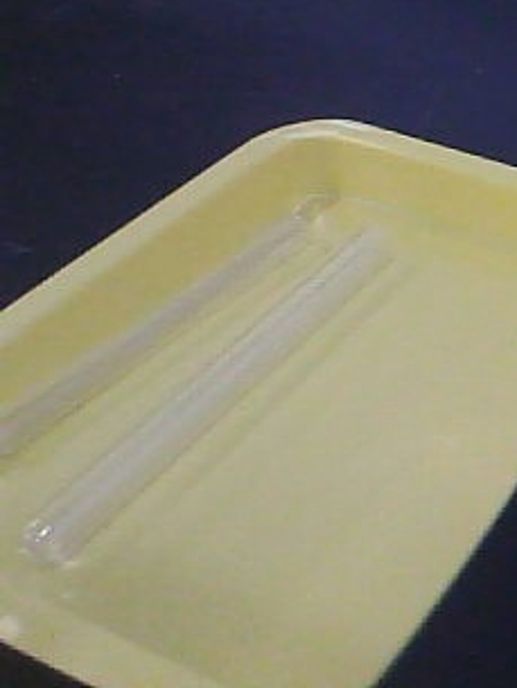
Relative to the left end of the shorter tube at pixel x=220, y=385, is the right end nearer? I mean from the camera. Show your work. Ends: right x=380, y=238; left x=34, y=557
Axis, left to right (right, down, forward): x=0.61, y=-0.59, z=0.52
Result: No.
